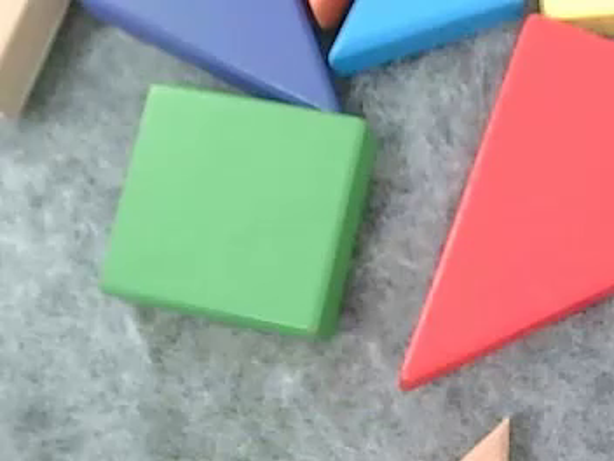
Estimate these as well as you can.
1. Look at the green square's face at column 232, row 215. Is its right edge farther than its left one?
no
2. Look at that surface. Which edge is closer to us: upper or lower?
the lower edge
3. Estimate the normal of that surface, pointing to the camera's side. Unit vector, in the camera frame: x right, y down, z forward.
x=-0.30, y=-0.30, z=-0.91
